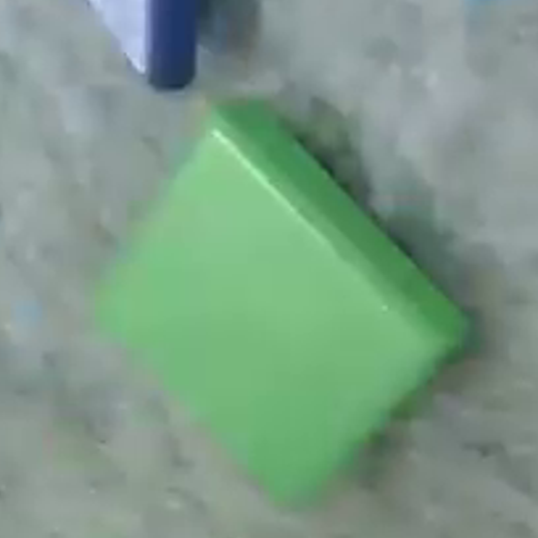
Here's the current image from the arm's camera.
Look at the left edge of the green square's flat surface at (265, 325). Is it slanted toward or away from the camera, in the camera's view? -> Away from the camera
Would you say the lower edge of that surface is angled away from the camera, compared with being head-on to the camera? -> Yes
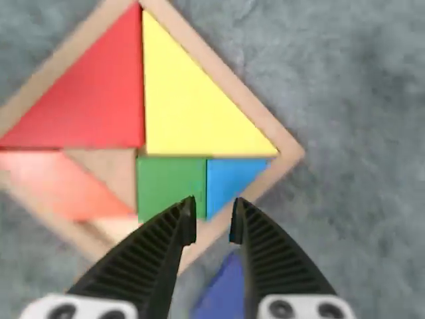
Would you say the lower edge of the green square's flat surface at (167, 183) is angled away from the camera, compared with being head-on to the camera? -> Yes
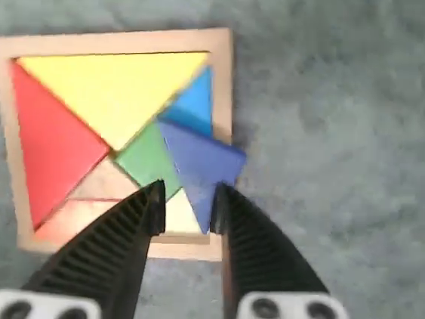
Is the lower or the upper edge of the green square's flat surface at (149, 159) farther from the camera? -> The lower edge
